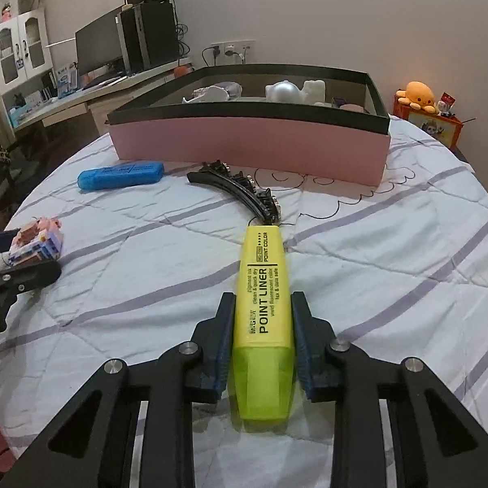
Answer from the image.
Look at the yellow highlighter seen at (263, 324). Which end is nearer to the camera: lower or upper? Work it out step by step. Ends: upper (264, 225); lower (262, 422)
Axis, lower to upper (right, down, forward): (0.06, -0.73, 0.68)
Result: the lower end
